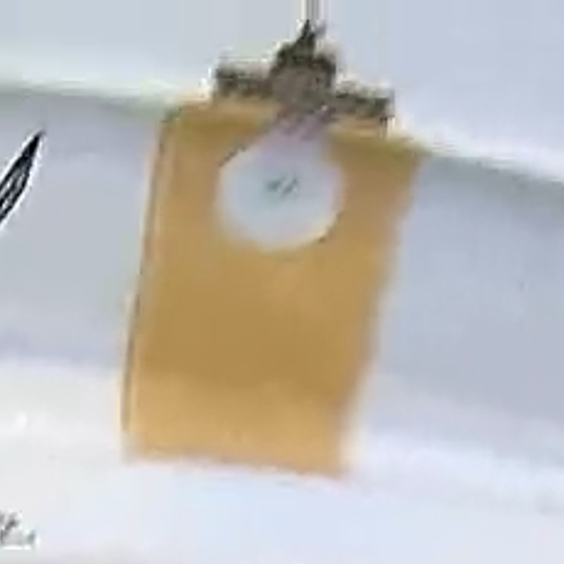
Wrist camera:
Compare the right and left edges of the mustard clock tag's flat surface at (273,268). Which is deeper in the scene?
The right edge.
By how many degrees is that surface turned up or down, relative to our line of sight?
19 degrees down.
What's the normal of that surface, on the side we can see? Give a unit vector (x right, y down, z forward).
x=0.23, y=0.32, z=-0.92
